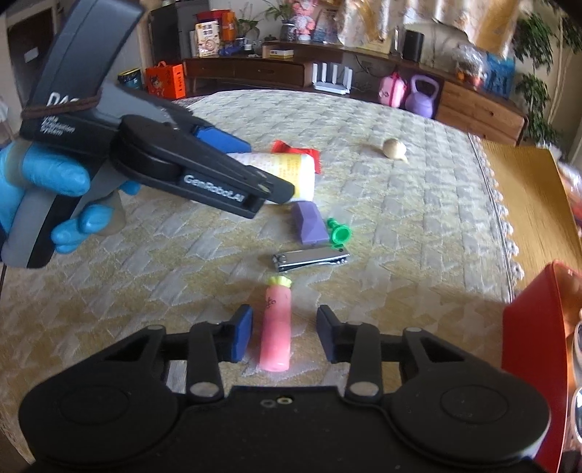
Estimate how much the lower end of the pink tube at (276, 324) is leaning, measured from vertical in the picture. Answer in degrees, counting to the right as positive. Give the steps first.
Ends: lower (275, 372); upper (278, 275)
Result: -2
